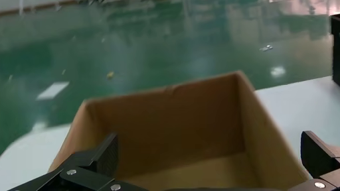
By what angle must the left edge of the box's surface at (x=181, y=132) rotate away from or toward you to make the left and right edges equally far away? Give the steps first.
Normal (right, down, forward): (0.02, 0.50, -0.87)
Result: turn it 5° away from me
